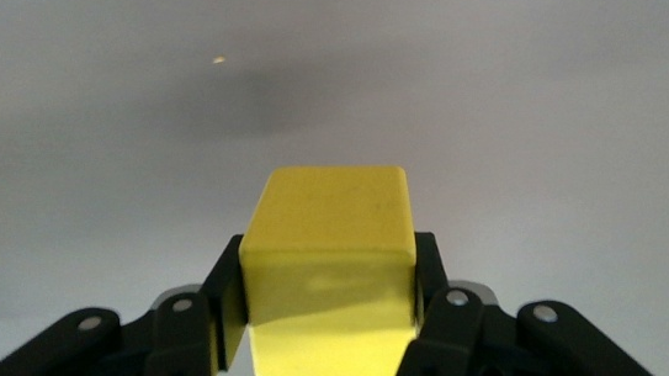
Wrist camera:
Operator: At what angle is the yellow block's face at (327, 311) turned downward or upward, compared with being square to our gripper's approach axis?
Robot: down by 8°
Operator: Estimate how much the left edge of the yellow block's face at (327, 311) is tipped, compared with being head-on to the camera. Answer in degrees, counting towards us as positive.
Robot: -8
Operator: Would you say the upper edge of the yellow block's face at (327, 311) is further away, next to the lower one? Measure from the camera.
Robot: no
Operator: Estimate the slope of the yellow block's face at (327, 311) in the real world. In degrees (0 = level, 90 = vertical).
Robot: 13°
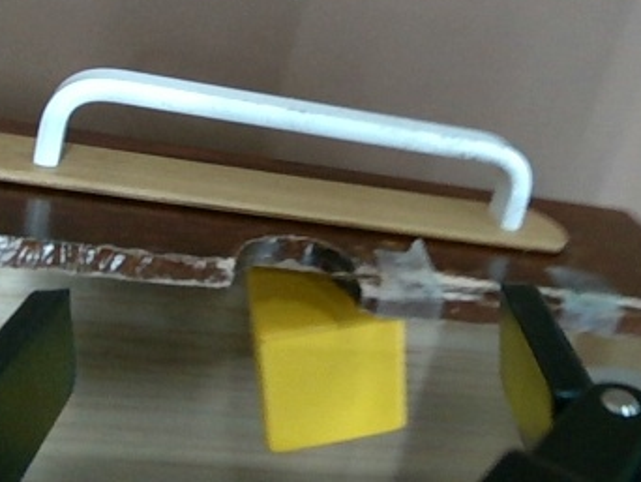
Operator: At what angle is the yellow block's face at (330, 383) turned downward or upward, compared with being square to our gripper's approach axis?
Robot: down by 9°
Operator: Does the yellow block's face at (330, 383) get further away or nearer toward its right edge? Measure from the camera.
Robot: further away
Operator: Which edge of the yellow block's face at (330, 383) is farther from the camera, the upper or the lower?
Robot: lower
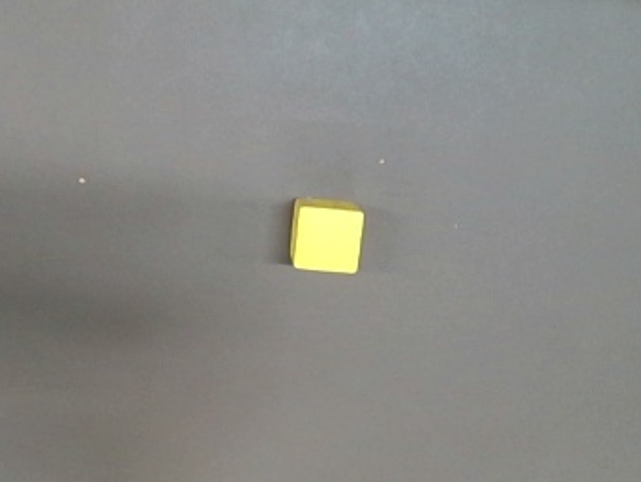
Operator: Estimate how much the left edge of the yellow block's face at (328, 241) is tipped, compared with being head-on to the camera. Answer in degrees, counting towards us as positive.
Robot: 2
